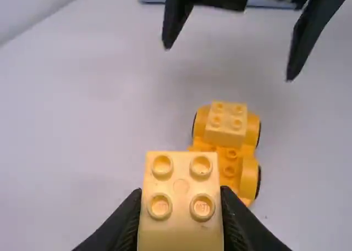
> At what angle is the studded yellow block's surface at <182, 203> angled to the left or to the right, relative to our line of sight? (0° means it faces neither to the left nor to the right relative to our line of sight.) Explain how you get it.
Normal (right, down, forward): [-0.04, -0.49, -0.87]
Result: left by 1°
